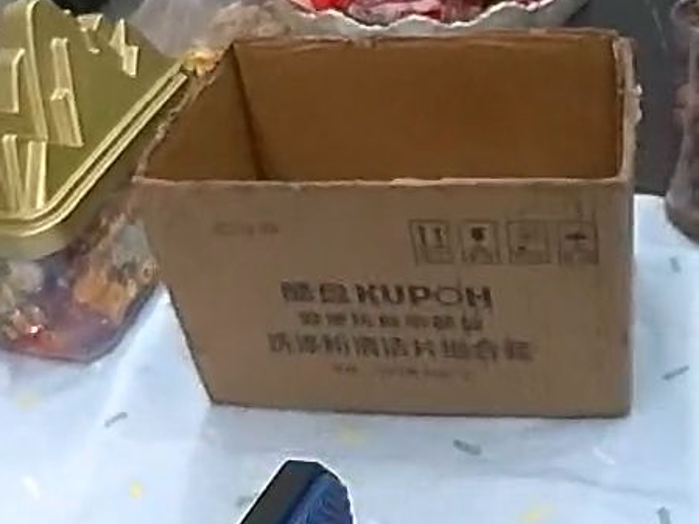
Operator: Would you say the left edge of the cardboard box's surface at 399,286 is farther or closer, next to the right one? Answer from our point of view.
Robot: farther
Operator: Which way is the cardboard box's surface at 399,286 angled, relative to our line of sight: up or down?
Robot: down
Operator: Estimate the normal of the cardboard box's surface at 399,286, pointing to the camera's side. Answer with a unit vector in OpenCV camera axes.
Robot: x=-0.23, y=0.65, z=-0.73
